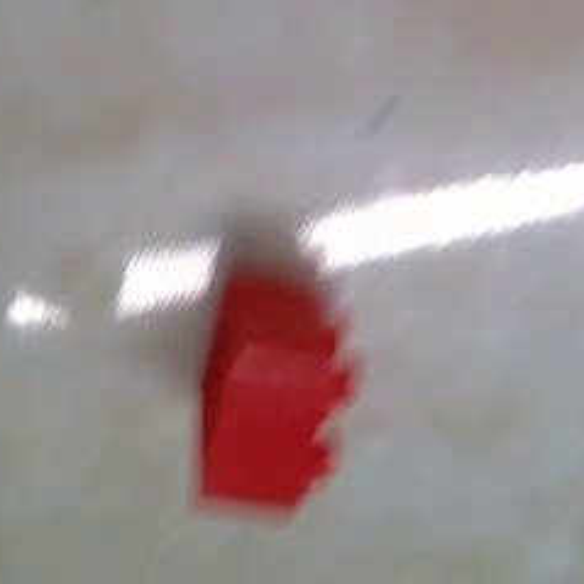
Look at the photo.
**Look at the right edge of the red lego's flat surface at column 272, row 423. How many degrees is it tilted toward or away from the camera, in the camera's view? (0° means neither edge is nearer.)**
Away by 5°

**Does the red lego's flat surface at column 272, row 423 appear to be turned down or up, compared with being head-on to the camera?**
Down

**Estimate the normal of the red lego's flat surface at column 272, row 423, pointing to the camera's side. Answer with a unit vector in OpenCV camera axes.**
[0.09, 0.46, -0.88]

